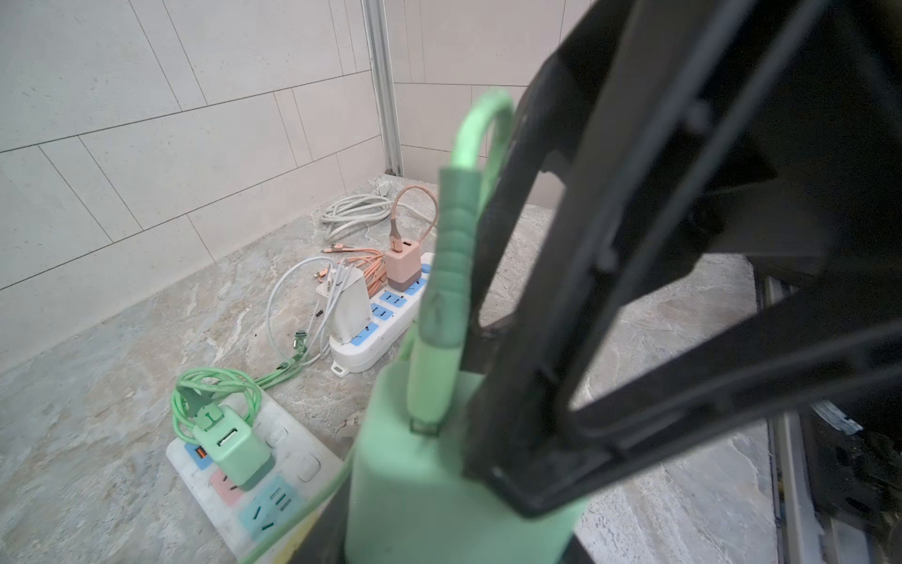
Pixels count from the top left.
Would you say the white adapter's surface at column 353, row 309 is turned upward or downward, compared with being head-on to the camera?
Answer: downward
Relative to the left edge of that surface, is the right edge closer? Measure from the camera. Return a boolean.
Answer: false
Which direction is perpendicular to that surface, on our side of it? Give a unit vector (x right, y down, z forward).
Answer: (0.82, 0.33, -0.47)
